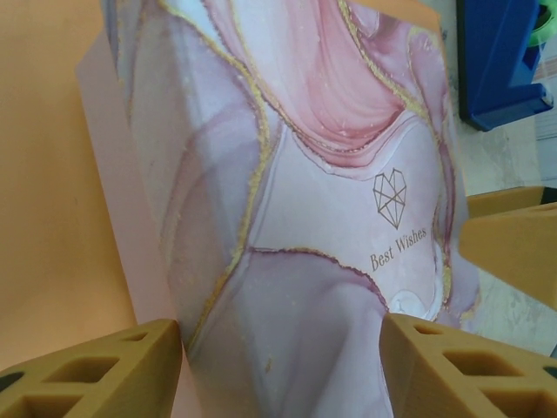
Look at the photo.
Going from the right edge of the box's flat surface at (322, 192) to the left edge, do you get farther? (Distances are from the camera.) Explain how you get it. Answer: Normal (right, down, forward): (0.65, -0.11, -0.76)
Result: Nope
